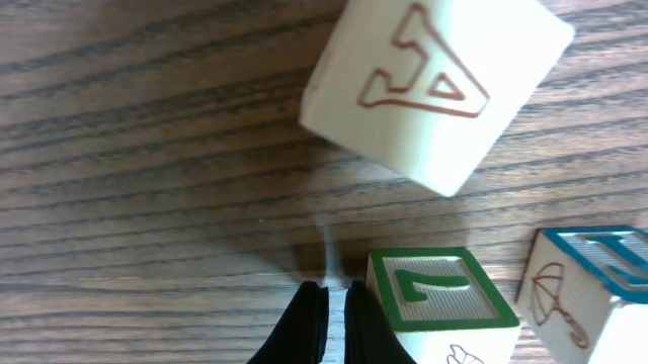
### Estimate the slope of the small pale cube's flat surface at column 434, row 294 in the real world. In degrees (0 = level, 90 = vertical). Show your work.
Normal (right, down, forward): (0.02, -0.90, -0.44)
Up: (0.03, 0.42, -0.91)
Result: 89 deg

